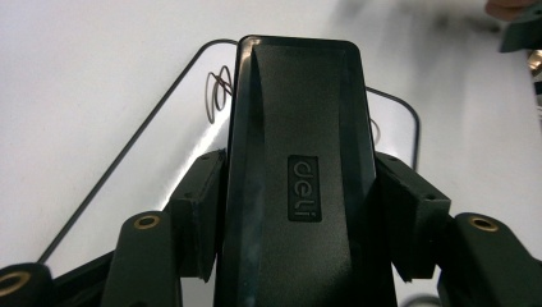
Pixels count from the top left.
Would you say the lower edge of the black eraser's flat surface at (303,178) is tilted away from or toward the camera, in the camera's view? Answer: toward
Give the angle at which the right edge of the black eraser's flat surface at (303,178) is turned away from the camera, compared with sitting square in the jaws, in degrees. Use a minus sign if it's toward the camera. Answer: 4
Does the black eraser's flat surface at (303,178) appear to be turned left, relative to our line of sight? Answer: no
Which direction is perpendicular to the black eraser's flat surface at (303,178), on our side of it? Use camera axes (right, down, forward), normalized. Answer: (0.07, -0.39, -0.92)
